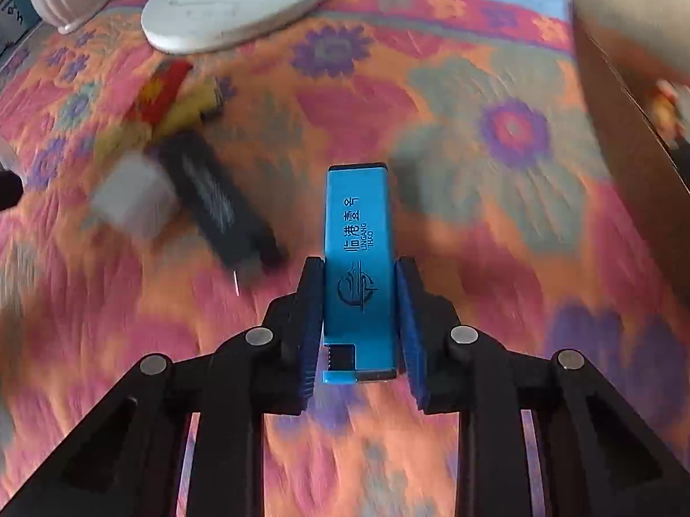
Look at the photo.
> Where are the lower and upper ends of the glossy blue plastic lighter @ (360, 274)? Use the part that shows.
(365, 383) and (354, 164)
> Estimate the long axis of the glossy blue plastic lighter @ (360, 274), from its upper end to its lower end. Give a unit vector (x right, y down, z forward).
[0.03, 0.95, -0.32]
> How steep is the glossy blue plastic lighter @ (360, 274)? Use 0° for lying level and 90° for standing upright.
1 deg
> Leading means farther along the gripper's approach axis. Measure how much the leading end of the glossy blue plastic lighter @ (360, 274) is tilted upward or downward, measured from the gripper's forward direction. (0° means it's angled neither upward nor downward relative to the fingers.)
44 deg up
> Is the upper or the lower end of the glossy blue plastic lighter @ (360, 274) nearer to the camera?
Lower
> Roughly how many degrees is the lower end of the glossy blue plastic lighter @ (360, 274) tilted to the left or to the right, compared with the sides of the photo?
3 deg right
